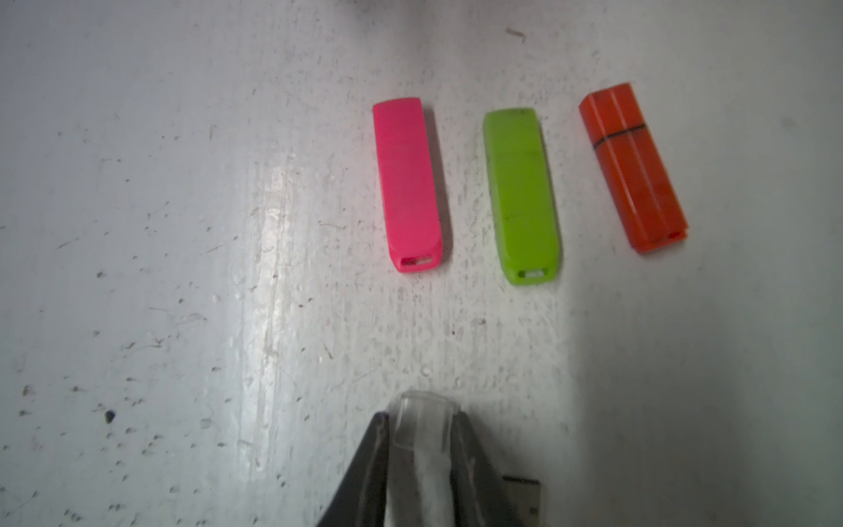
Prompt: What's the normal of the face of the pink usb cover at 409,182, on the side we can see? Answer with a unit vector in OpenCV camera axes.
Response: [0.02, -0.14, -0.99]

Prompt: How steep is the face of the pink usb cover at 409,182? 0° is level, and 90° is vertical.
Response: 2°

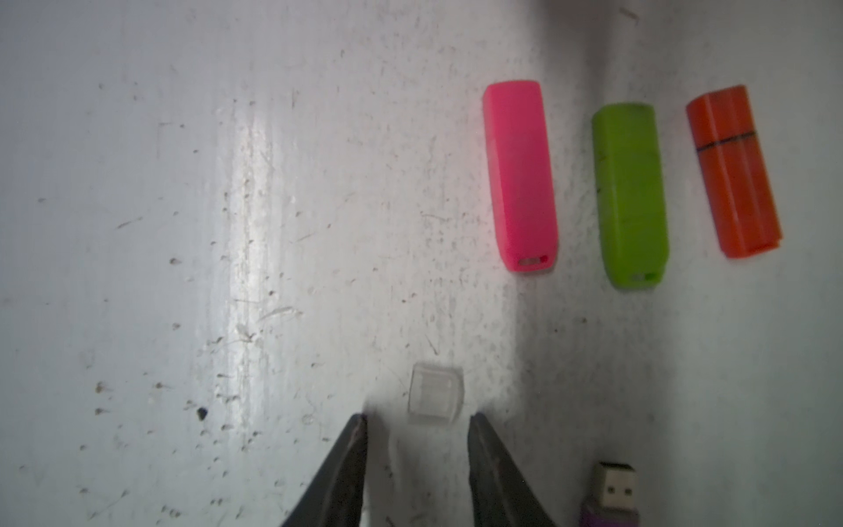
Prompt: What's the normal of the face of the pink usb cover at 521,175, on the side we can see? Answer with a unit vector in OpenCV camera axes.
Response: [0.12, -0.03, -0.99]

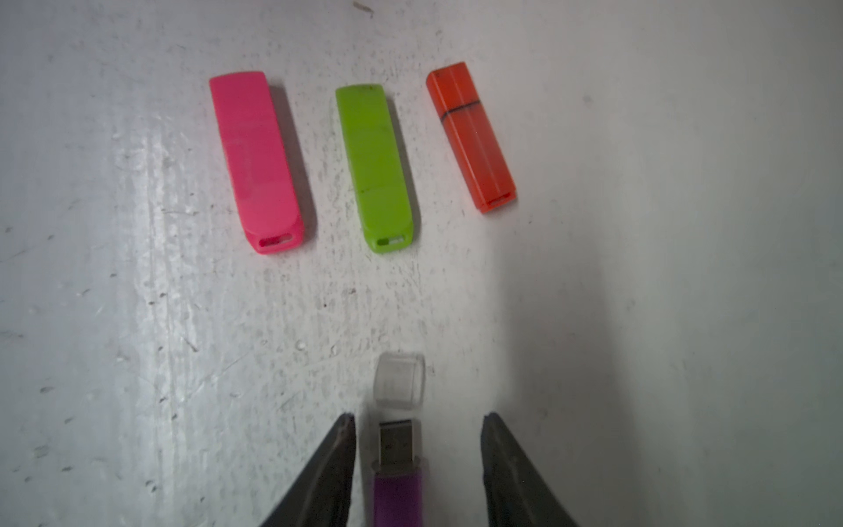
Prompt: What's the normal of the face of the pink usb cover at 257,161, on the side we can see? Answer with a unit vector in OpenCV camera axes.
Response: [0.25, -0.10, -0.96]

